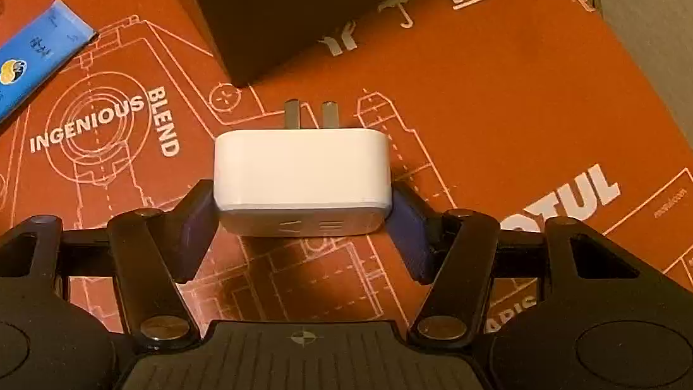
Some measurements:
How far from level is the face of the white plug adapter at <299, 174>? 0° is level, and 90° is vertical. 5°.
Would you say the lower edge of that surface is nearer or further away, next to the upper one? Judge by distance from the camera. Nearer.
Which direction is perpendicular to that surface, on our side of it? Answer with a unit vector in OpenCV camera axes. x=0.08, y=-0.28, z=-0.96
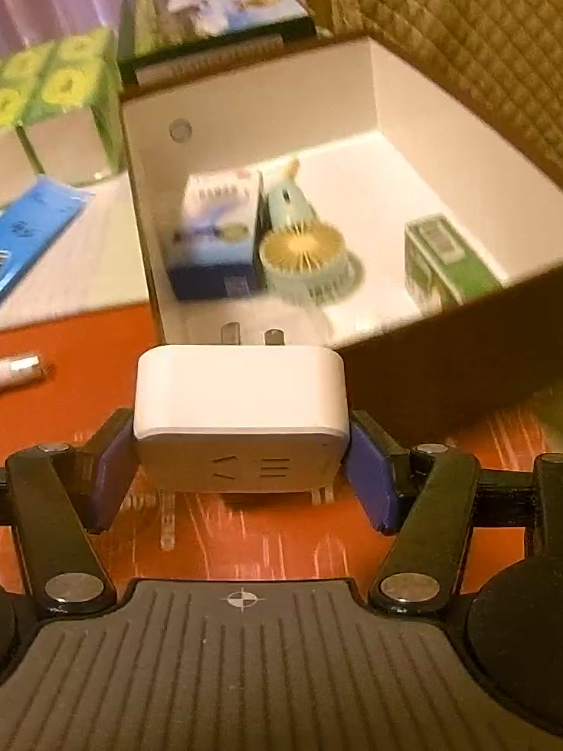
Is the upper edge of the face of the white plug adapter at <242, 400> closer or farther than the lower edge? Farther.
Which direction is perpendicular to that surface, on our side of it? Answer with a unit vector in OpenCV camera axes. x=0.04, y=-0.46, z=-0.89
